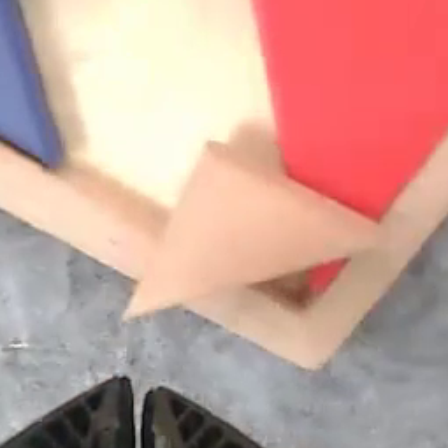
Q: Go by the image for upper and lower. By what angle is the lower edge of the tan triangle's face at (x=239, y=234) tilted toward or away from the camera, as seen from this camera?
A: 8° away from the camera
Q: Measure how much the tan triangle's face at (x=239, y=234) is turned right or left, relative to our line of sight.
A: 14° left
